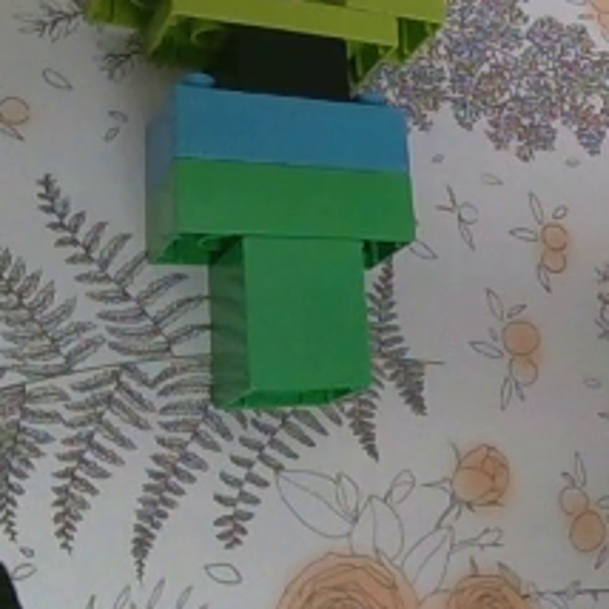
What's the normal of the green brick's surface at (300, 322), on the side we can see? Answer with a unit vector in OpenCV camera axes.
[0.34, -0.20, -0.92]
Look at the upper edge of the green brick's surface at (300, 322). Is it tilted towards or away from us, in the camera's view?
Away from us
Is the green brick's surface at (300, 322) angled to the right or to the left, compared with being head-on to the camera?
To the right
